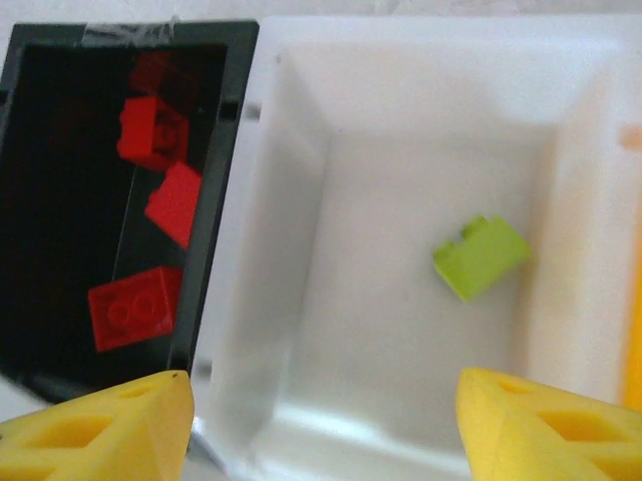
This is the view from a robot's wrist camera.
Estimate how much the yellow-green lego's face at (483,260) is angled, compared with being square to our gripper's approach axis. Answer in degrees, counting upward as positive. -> 35
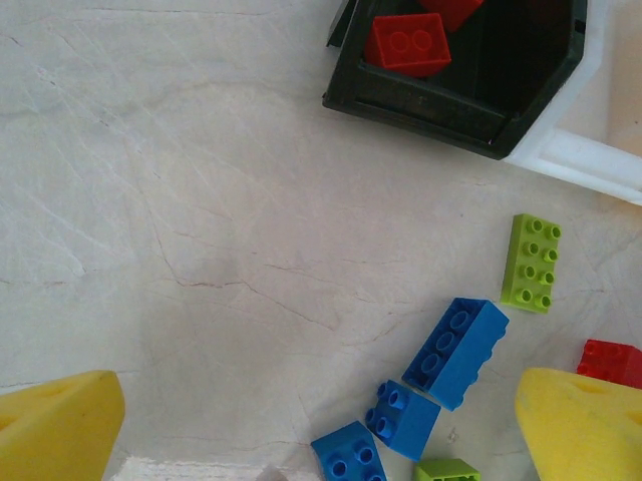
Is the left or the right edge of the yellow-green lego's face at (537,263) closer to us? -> the left edge
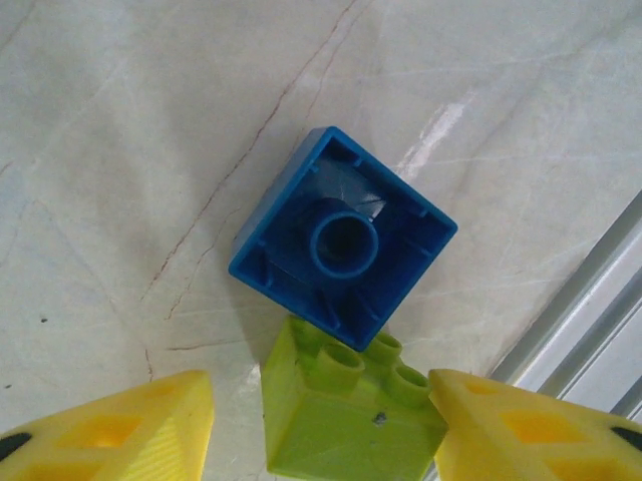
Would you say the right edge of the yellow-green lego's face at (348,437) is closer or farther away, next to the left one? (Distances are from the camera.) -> farther away
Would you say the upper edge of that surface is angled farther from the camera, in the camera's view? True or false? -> false
